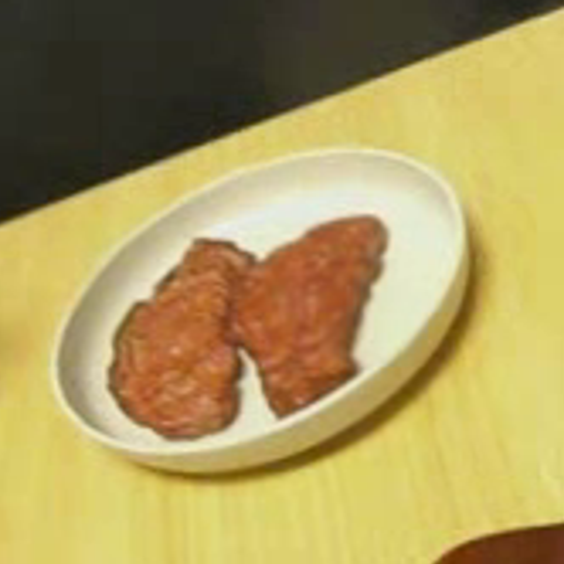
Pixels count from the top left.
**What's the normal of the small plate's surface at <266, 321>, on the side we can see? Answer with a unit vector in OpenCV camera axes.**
(-0.41, -0.69, -0.60)

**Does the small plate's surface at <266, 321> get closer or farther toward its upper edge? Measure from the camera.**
farther

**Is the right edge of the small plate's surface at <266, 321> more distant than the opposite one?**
no

